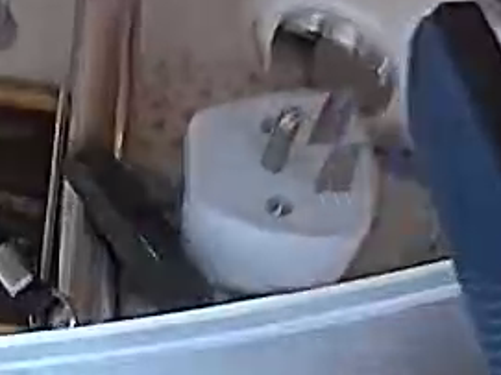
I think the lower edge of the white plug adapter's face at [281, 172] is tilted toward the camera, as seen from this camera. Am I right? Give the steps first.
Normal (right, down, forward): (0.24, -0.49, -0.84)
Result: Yes
